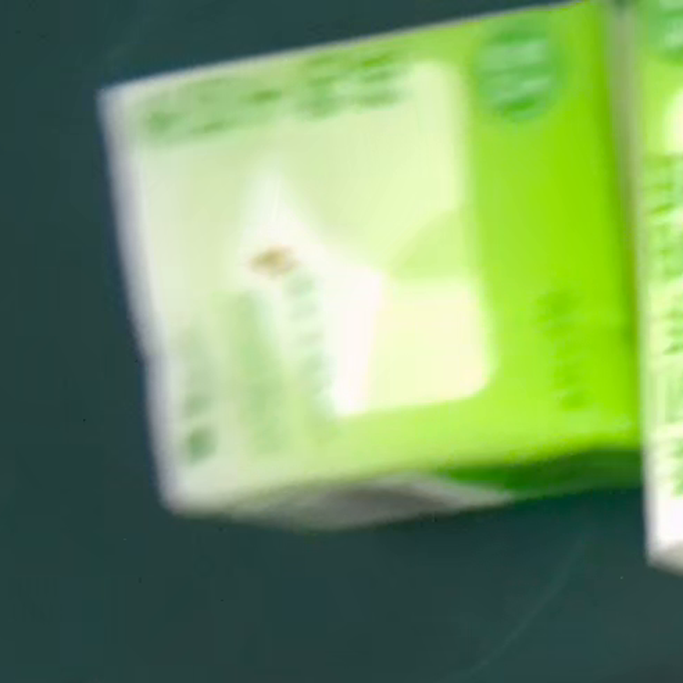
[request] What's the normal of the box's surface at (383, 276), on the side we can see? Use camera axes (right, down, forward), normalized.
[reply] [-0.71, -0.27, -0.65]
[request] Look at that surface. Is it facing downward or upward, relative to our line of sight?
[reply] Upward
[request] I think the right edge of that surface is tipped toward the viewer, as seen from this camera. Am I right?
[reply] Yes
